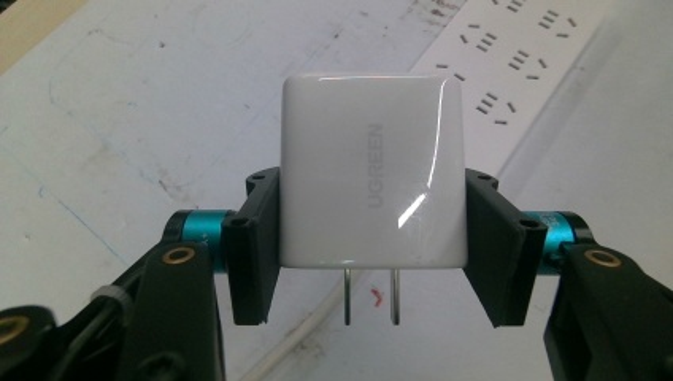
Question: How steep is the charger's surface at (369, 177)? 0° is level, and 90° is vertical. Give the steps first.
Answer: Normal (right, down, forward): [-0.02, -0.10, -0.99]
Up: [-0.06, -0.29, -0.96]
Result: 11°.

